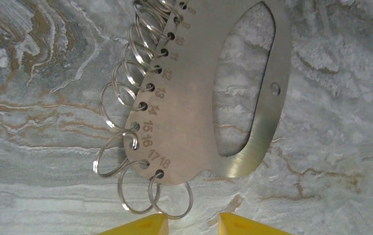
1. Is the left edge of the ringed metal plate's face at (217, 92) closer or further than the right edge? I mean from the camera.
Closer
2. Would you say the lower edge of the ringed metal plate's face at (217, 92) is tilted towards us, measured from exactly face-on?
Yes
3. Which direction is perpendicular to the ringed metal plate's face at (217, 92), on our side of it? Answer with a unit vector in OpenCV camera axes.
(0.35, -0.21, -0.91)
